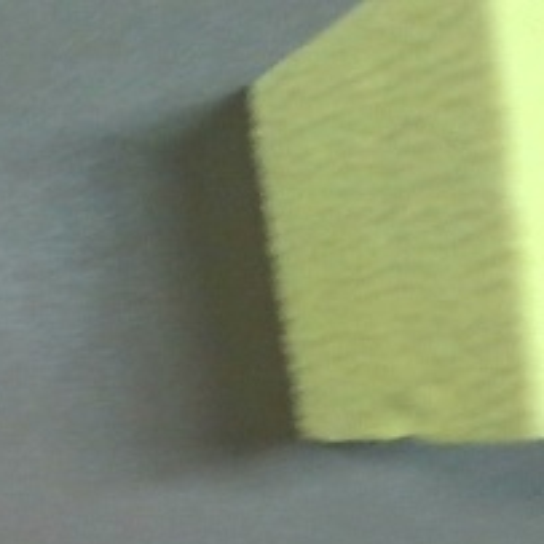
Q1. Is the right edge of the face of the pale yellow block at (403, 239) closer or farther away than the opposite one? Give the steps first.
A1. Normal (right, down, forward): x=-0.90, y=0.21, z=-0.39
Result: closer

